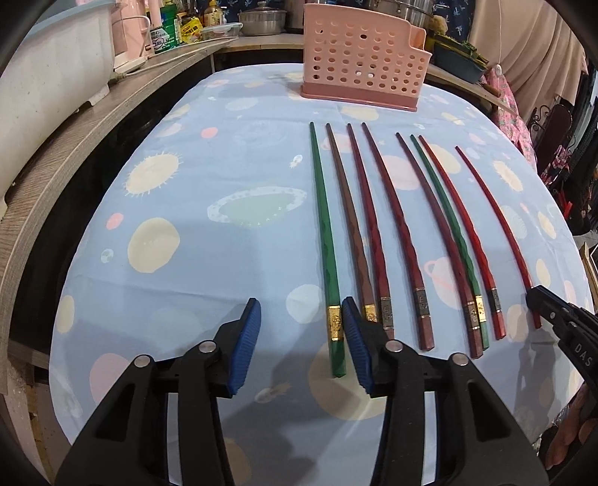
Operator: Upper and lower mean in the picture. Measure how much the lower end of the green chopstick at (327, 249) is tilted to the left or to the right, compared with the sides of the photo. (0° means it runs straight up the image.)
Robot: 6 degrees to the right
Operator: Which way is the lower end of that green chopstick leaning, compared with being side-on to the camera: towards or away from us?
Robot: towards us
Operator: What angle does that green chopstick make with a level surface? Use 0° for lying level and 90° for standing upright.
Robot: 0 degrees
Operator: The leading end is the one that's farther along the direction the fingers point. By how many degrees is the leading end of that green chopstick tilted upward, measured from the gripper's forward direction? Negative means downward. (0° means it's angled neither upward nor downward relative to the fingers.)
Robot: 42
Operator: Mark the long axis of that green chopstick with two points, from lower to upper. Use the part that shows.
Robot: (338, 377) and (310, 122)
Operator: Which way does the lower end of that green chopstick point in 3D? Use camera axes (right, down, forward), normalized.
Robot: (0.03, 0.85, -0.53)
